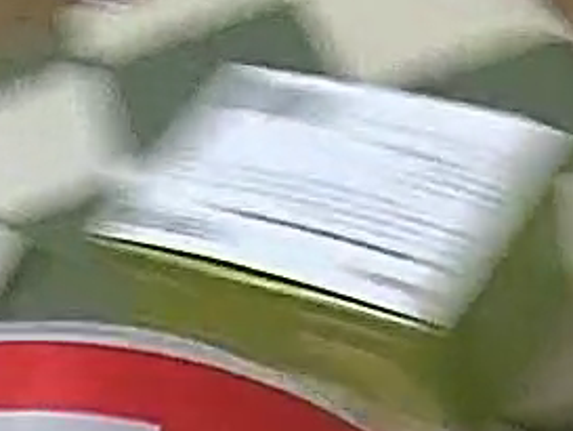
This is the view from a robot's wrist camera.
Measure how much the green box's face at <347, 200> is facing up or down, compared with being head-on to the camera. Up by 48 degrees
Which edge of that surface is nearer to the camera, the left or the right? Right
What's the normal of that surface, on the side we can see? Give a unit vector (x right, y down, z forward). [-0.27, -0.71, -0.65]
